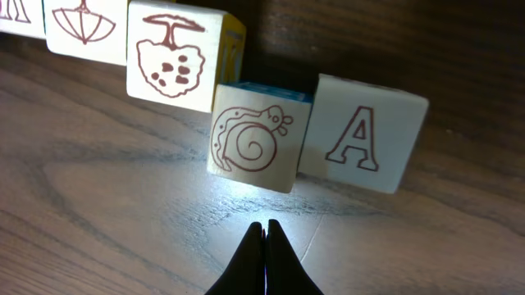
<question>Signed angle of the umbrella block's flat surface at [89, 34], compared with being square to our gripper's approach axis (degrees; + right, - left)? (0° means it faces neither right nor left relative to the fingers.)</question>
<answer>-10</answer>
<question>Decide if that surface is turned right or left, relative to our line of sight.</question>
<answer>left</answer>
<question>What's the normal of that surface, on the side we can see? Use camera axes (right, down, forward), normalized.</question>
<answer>(-0.17, 0.29, -0.94)</answer>
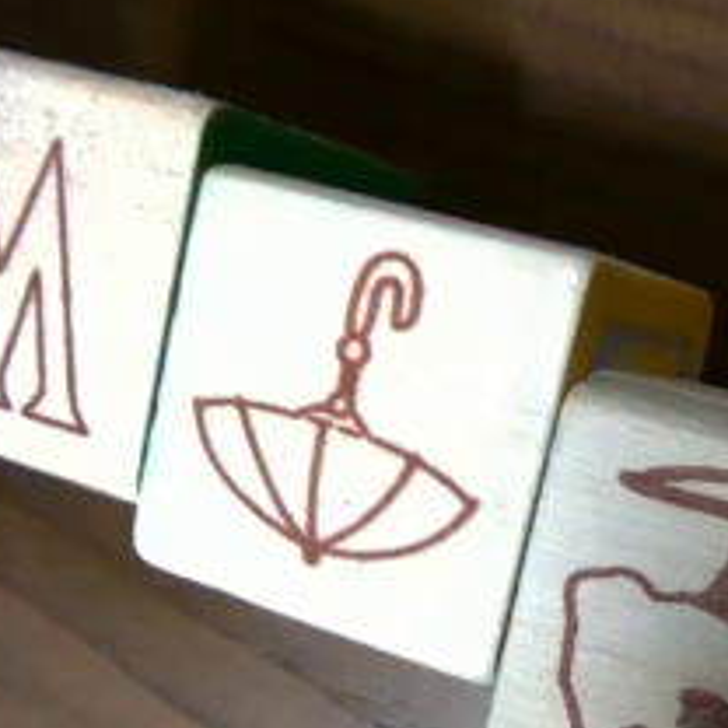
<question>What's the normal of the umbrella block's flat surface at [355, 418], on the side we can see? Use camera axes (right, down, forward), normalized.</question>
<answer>(-0.53, -0.05, -0.85)</answer>
